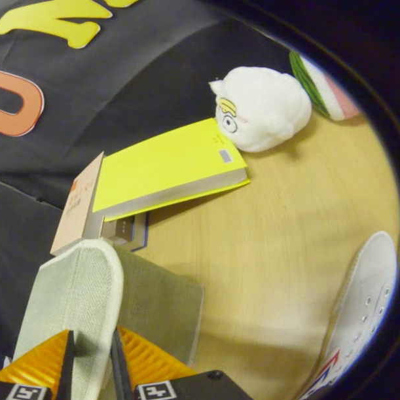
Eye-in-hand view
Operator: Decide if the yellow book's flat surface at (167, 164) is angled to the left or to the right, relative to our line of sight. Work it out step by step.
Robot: Normal (right, down, forward): (-0.26, -0.59, -0.76)
Result: left
